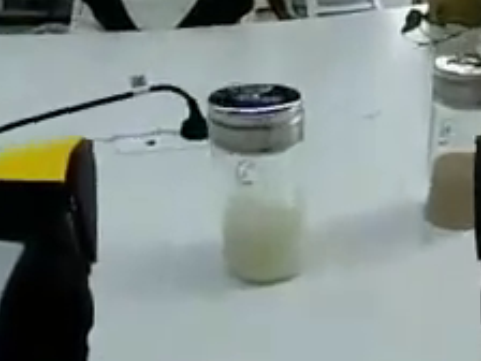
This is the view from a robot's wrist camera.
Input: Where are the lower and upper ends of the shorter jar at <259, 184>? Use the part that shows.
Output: <267, 282> and <253, 84>
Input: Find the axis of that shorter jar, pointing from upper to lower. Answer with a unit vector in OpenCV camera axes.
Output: [0.06, 0.85, 0.52]
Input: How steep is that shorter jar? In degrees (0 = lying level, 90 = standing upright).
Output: 89 degrees
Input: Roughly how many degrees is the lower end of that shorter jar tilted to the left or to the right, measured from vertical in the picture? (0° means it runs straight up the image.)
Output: to the right by 4 degrees
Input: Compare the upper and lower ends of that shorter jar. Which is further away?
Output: the lower end
